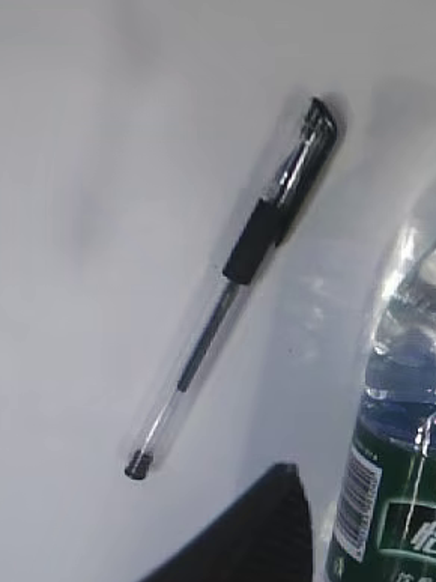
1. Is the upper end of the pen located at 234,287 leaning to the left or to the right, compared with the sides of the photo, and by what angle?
Right by 29 degrees
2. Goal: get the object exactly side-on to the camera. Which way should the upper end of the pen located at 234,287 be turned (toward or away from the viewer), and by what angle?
Turn it away from the viewer by 19 degrees
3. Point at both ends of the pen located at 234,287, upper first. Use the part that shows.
331,107 and 130,478
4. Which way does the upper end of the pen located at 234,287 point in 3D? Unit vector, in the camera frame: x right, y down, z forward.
(0.43, -0.84, -0.32)
